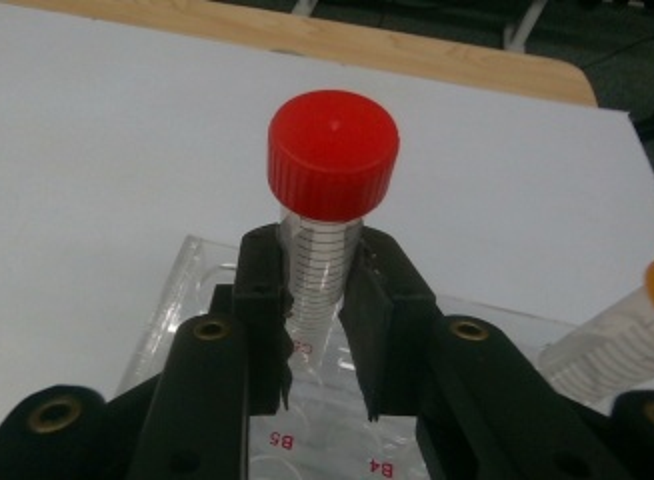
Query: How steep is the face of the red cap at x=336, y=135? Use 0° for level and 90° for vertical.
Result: 5°
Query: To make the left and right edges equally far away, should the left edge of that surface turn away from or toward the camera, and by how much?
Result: Turn it away from the camera by 10°
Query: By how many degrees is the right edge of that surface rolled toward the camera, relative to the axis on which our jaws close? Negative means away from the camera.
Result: 0
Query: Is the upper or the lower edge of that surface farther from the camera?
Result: The upper edge
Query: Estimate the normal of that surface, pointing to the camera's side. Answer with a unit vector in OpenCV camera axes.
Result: (0.12, -0.52, -0.84)
